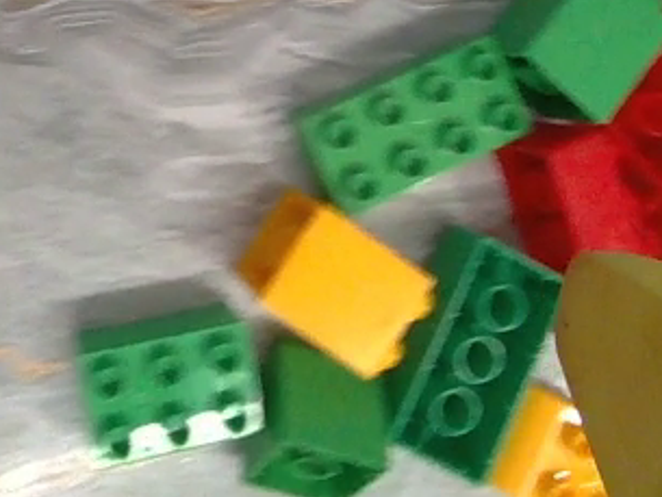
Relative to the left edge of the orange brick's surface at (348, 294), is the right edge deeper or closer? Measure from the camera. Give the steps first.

Normal (right, down, forward): x=0.33, y=0.20, z=-0.92
Result: Deeper

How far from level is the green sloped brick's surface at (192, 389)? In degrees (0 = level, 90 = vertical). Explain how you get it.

Normal (right, down, forward): x=0.29, y=0.07, z=-0.96
Up: x=0.33, y=0.22, z=-0.92
Result: 9 deg

